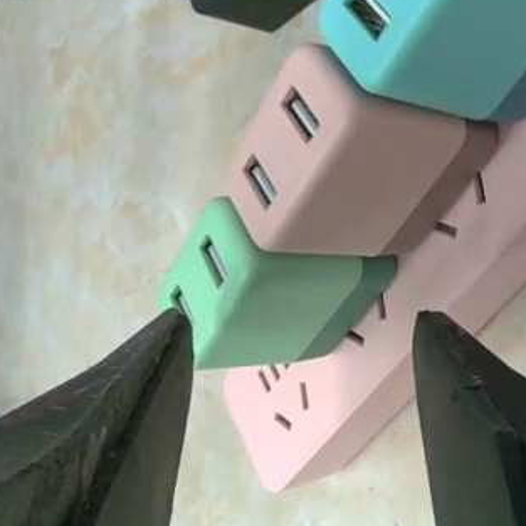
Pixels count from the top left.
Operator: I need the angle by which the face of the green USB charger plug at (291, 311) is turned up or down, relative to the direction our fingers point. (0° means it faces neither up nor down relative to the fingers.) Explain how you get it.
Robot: Normal (right, down, forward): [0.38, 0.74, -0.56]
Fingers: [0.05, -0.80, 0.60]
Result: 1 deg down.
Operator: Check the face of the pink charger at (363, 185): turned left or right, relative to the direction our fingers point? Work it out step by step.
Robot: Normal (right, down, forward): [0.38, 0.72, -0.58]
Fingers: [0.05, -0.80, 0.60]
Result: Right.
